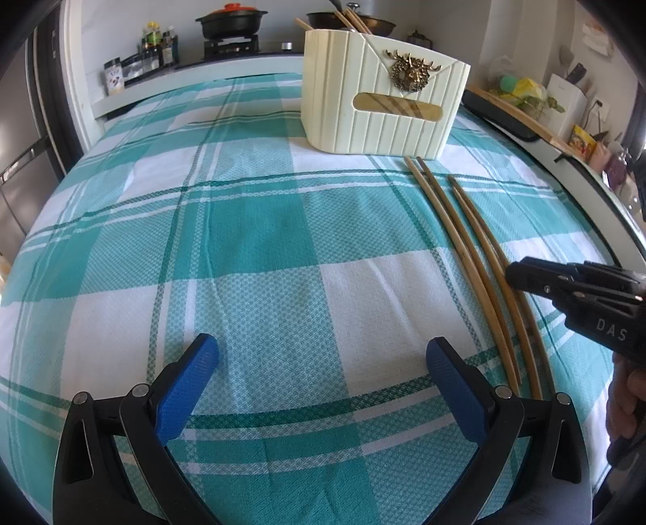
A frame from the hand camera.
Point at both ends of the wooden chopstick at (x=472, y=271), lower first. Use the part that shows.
(x=515, y=395) and (x=405, y=157)

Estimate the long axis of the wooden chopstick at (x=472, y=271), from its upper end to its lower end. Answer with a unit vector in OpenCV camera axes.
(0.11, 0.80, -0.60)

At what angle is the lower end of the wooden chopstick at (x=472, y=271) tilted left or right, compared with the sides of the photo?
right by 25 degrees

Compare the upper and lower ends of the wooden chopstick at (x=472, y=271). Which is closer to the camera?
lower

